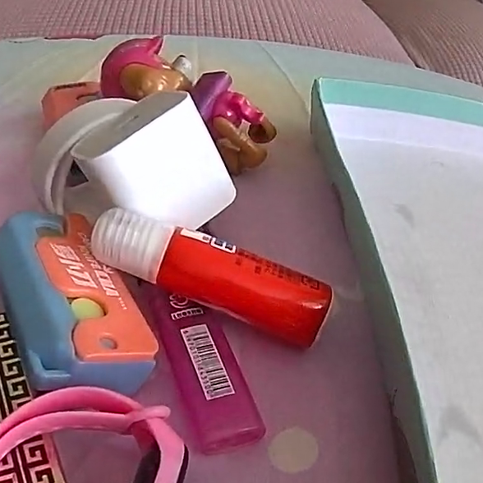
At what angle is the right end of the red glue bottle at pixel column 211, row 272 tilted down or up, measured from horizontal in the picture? 23 deg down
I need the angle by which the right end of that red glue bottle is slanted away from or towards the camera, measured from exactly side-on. 9 deg towards the camera
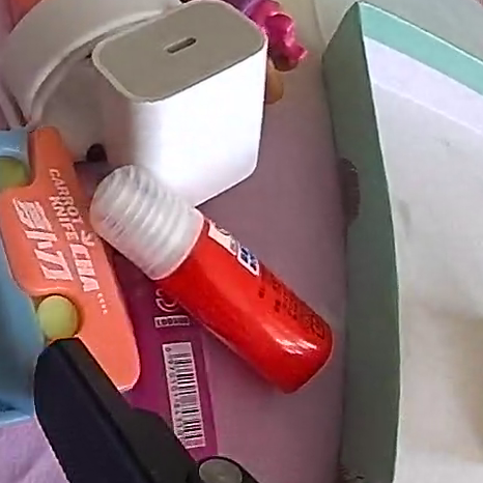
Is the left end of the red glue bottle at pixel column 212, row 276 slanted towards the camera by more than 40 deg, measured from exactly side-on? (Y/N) N
